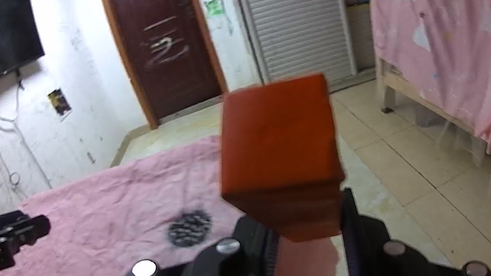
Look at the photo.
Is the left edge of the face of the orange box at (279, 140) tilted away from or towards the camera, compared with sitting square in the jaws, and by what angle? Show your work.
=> Normal (right, down, forward): x=-0.30, y=-0.33, z=-0.90
Line between the fingertips: x=0.97, y=0.01, z=-0.23
Result: 5 deg away
